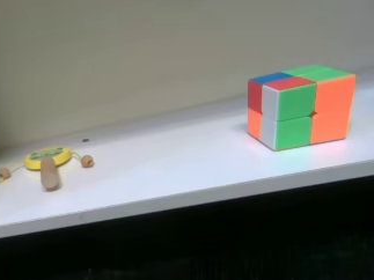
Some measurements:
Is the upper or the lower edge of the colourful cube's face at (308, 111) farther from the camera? Lower
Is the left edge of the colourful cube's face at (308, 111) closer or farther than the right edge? Closer
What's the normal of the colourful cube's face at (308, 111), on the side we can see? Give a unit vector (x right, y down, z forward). x=0.24, y=0.38, z=-0.89
